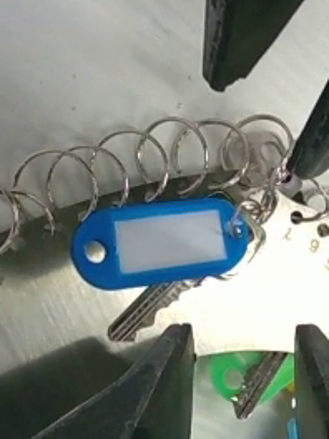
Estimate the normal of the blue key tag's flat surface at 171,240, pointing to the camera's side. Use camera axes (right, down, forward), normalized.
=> (0.20, -0.13, -0.97)
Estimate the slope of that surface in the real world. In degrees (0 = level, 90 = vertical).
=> 6°
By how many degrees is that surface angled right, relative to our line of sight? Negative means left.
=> 12
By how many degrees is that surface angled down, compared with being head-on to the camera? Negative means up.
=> -6
